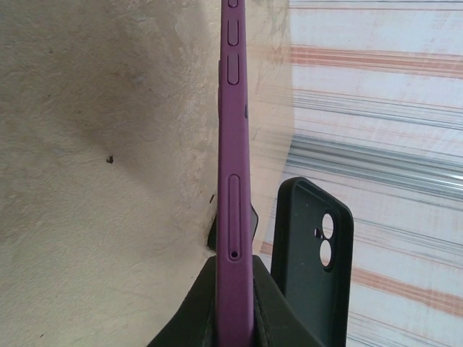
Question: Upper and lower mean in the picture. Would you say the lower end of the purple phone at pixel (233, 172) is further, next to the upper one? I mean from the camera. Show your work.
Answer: Ends: lower (235, 346); upper (231, 0)
Axis, upper to lower (right, down, forward): (0.01, 0.95, -0.32)
Result: no

